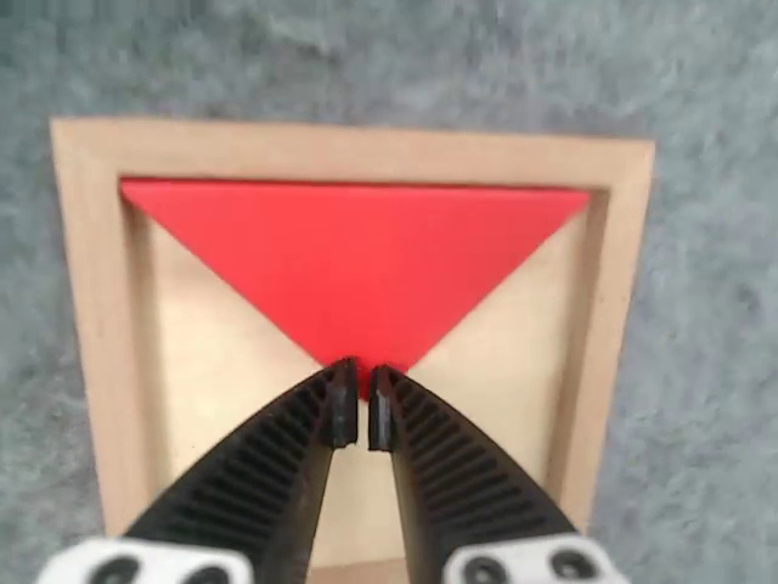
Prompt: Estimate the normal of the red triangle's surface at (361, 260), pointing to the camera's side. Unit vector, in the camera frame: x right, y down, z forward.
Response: [0.20, 0.33, -0.92]

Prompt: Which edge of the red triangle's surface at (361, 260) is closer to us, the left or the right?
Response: the left edge

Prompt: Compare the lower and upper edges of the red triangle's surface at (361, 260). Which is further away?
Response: the lower edge

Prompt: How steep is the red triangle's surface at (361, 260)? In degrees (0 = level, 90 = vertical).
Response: 2 degrees

